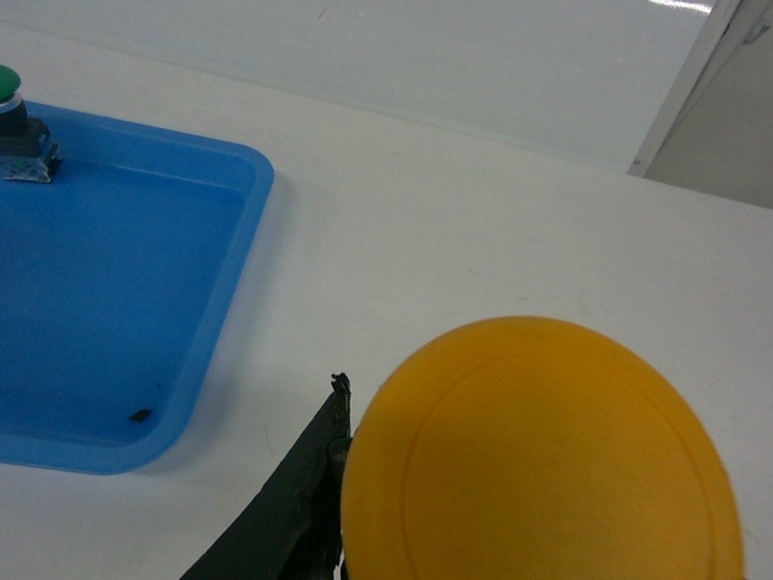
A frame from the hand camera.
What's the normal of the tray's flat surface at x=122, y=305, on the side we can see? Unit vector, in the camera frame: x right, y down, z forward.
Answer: (0.16, -0.59, -0.79)
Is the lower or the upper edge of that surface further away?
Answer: The upper edge
